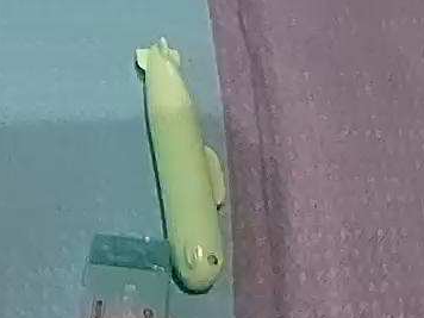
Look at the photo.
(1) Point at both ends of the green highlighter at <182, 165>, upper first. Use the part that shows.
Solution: <153, 40> and <203, 291>
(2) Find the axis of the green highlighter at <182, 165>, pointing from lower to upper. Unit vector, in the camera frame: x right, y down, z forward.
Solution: (-0.21, -0.87, 0.44)
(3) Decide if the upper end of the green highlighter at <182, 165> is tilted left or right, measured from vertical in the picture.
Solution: left
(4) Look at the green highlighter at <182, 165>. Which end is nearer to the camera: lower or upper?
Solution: the lower end
